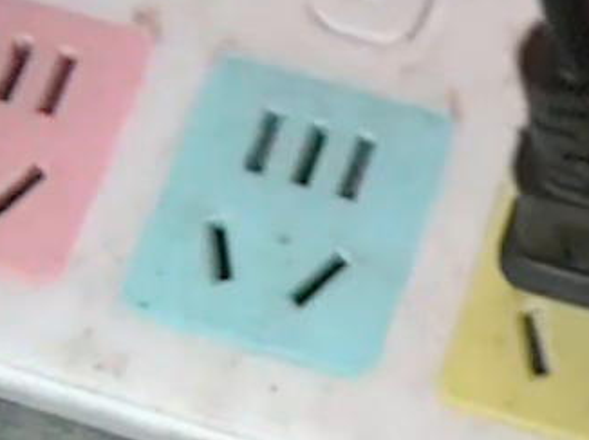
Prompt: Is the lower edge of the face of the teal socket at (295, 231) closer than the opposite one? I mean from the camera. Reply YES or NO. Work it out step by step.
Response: Normal (right, down, forward): x=-0.41, y=-0.36, z=-0.84
Result: YES

